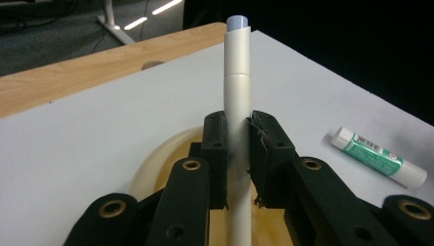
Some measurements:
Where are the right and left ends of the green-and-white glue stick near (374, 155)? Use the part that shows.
(422, 183) and (335, 133)
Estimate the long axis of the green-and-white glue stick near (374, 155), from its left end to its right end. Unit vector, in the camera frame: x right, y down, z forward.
(0.80, 0.53, -0.27)
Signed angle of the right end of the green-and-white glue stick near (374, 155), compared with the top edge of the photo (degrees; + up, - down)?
-30
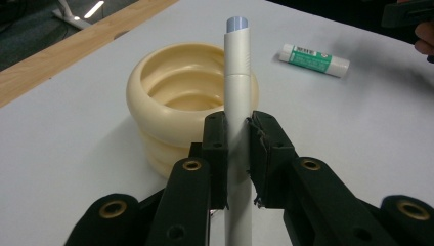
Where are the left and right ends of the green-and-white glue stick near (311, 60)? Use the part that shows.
(278, 51) and (347, 69)
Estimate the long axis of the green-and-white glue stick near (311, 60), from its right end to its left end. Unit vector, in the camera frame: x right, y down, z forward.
(-0.93, -0.32, 0.19)
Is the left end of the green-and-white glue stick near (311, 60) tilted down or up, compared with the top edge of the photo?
up
